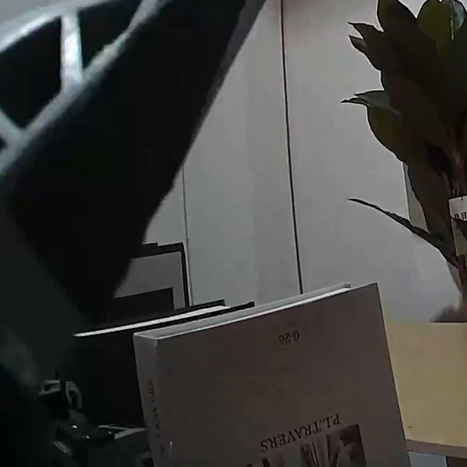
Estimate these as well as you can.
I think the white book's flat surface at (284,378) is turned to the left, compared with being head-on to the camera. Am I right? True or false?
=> false
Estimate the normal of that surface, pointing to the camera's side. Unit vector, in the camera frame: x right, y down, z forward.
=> x=0.51, y=0.00, z=-0.86
